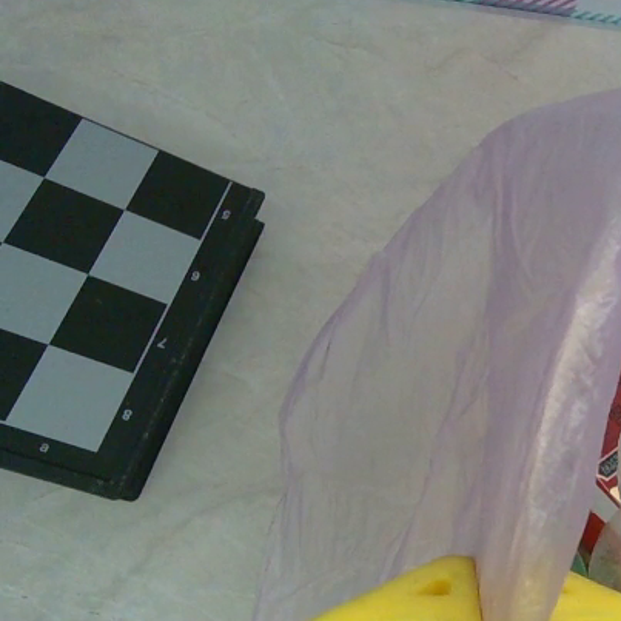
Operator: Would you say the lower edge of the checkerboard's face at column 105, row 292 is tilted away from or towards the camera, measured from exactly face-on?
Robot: towards the camera
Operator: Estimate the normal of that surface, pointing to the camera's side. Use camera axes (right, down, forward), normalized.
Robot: [0.08, -0.30, -0.95]
